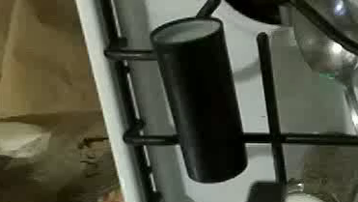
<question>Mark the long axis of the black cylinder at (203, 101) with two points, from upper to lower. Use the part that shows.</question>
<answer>(188, 18) and (217, 182)</answer>
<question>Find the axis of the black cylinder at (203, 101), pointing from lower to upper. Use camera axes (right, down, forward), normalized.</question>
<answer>[-0.17, -0.90, -0.41]</answer>
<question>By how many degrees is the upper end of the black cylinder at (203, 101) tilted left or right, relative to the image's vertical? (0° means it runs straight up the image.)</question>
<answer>10 degrees left</answer>
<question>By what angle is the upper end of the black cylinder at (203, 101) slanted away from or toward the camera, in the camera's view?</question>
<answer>25 degrees toward</answer>
